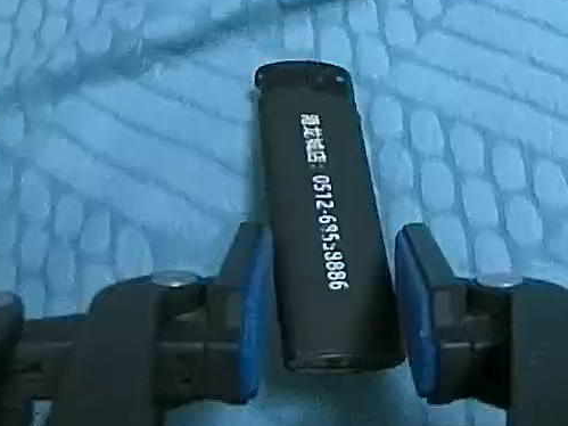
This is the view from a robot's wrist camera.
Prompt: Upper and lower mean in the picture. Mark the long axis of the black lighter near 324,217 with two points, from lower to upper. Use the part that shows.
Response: 357,375 and 292,59

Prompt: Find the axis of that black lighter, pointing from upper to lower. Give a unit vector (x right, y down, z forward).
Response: [0.14, 0.83, -0.54]

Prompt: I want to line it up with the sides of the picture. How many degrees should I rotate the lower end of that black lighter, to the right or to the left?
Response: Turn it left by 12 degrees

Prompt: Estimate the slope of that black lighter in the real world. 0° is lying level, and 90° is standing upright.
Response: 9 degrees

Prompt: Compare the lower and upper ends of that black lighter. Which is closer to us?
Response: Lower

